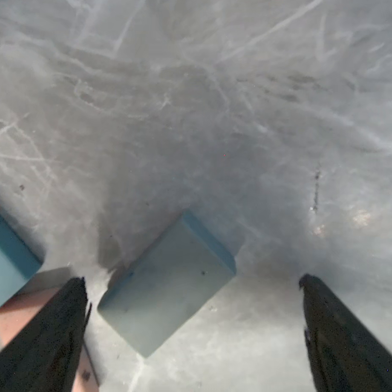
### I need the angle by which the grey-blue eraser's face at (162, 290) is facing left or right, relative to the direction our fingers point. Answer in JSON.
{"direction": "left", "degrees": 4}

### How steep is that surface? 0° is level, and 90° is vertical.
1 deg

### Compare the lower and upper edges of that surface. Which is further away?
Lower

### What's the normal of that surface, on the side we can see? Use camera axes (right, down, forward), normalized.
(-0.07, 0.34, -0.94)

